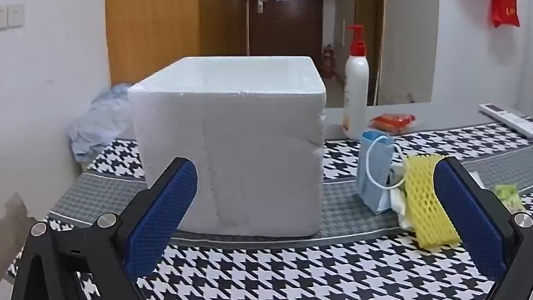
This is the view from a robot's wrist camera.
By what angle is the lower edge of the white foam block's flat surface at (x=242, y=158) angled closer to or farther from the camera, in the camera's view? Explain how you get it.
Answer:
Normal (right, down, forward): [-0.04, 0.48, -0.88]
Result: farther by 30°
